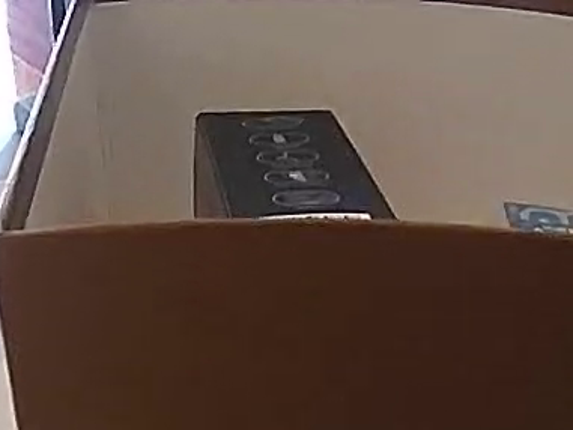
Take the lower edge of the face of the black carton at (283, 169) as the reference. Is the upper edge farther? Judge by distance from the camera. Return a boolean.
true
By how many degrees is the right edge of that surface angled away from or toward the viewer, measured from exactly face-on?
5° away
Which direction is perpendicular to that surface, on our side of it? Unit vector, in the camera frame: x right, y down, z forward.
(0.04, -0.91, -0.41)
